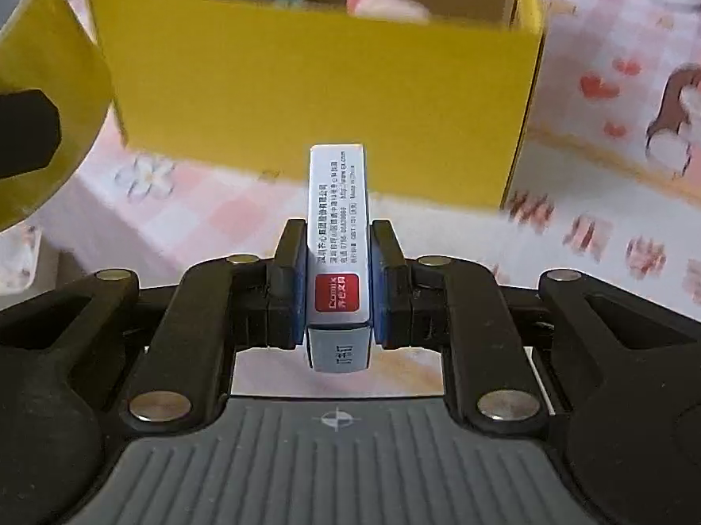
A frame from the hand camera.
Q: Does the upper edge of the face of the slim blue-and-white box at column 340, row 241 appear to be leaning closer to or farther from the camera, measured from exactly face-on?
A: Farther
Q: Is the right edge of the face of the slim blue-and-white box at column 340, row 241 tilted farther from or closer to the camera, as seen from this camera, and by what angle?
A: Closer by 4°
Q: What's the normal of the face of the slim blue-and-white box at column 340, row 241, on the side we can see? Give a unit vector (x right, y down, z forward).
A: [-0.04, -0.61, -0.79]
